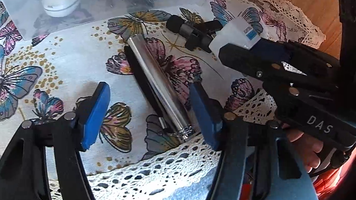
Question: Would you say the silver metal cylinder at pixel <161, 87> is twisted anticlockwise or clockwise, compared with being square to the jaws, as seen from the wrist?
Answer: anticlockwise

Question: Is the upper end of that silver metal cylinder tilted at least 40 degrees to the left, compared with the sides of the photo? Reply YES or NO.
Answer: NO

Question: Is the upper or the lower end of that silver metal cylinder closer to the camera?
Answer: lower

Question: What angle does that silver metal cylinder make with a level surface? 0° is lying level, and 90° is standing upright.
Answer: 4 degrees

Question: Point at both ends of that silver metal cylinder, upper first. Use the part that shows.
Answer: <134, 35> and <188, 137>

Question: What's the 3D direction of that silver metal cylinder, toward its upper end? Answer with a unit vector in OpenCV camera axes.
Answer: x=-0.48, y=-0.87, z=0.09

